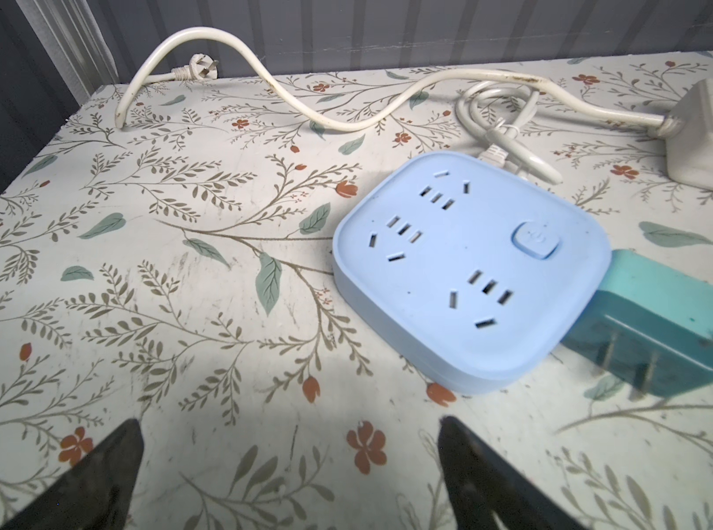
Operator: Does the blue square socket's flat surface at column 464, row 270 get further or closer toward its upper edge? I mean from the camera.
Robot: further
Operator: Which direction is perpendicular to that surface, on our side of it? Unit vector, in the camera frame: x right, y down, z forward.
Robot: x=0.06, y=-0.55, z=-0.84
